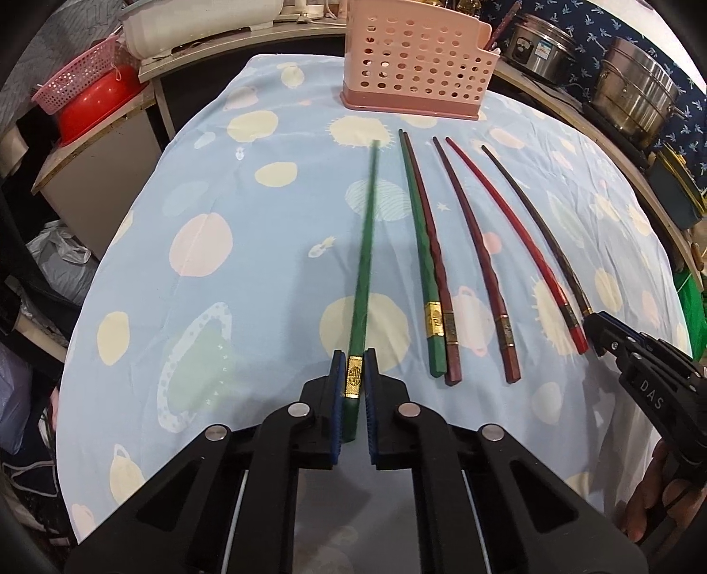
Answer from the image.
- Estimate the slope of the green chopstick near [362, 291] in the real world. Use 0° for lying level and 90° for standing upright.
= 1 degree.
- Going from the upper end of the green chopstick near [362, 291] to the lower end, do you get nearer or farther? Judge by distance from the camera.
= Nearer.
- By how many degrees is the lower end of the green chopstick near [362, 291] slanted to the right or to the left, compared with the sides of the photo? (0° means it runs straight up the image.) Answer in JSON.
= {"direction": "left", "degrees": 6}
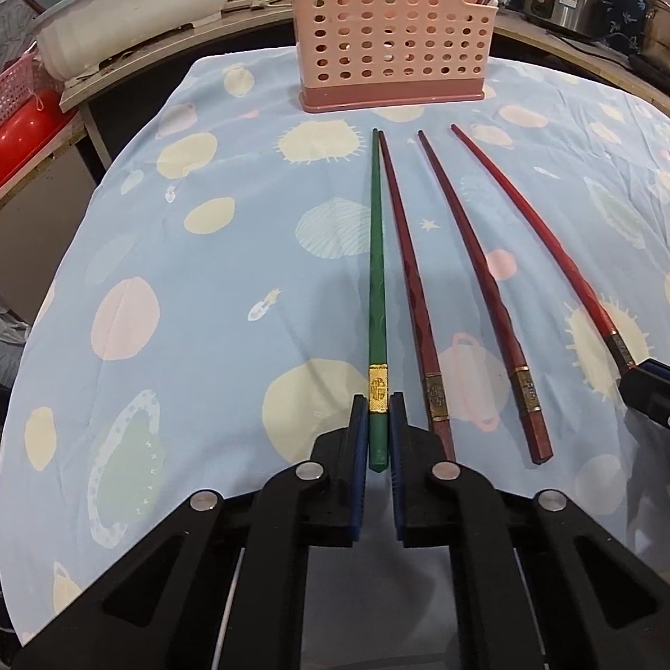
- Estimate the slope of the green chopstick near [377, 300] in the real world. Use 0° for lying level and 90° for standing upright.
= 2 degrees.
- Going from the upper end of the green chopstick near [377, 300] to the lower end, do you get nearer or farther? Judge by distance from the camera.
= Nearer.
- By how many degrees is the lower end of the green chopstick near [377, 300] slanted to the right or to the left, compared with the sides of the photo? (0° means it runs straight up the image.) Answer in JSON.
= {"direction": "right", "degrees": 1}
